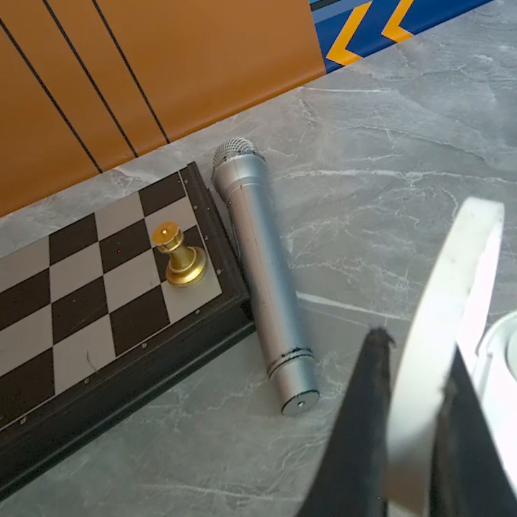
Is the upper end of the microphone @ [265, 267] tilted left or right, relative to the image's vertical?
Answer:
Left
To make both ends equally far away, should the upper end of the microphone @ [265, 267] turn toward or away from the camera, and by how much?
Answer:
Turn it toward the camera by 37 degrees
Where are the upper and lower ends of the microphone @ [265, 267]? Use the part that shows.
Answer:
[232, 138] and [302, 412]
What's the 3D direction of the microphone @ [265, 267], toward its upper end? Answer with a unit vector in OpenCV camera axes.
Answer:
x=-0.24, y=-0.77, z=0.59
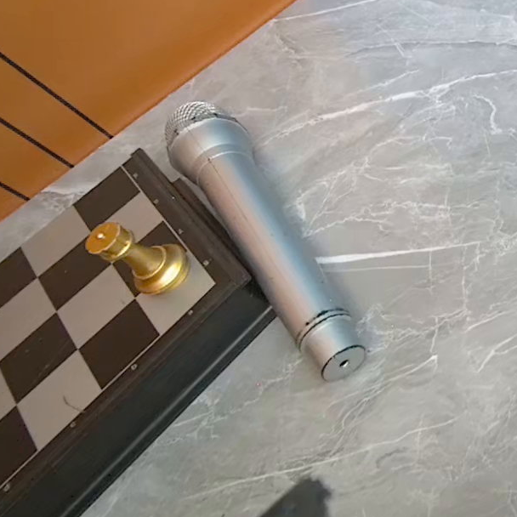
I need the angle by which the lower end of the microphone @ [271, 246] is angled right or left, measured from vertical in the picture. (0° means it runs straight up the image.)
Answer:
Right by 31 degrees
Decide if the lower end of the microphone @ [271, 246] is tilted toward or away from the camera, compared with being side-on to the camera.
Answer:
Toward
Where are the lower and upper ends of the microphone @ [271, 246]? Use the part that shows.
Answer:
[349, 376] and [185, 104]
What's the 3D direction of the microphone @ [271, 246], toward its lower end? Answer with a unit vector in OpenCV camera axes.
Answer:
x=0.37, y=0.66, z=-0.66
